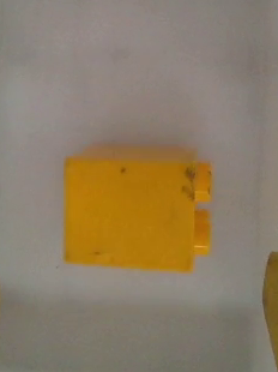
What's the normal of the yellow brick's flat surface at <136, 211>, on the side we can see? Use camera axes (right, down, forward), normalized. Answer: x=-0.05, y=0.18, z=-0.98
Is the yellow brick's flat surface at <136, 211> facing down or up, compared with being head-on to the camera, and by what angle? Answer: 13 deg down
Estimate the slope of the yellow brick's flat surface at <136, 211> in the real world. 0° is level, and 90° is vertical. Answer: 4 deg
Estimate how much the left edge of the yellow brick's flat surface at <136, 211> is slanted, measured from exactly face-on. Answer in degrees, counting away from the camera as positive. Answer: 3
